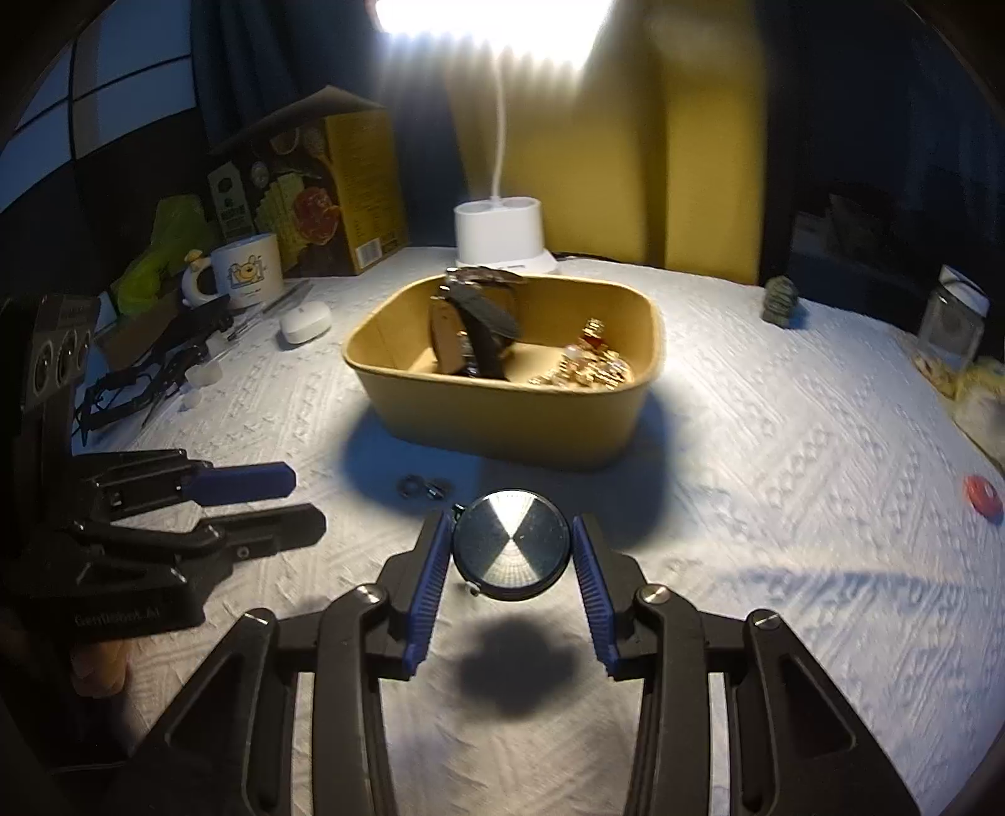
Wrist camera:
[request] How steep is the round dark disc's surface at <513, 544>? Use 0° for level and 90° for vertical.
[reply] 4°
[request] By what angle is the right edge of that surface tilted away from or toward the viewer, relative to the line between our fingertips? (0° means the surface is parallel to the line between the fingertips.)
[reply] Toward the viewer by 3°
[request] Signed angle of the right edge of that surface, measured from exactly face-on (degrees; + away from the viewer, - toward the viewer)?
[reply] -2
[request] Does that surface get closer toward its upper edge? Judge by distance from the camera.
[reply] No
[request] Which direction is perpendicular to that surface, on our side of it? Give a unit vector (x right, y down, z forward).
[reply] x=-0.05, y=-0.72, z=-0.70
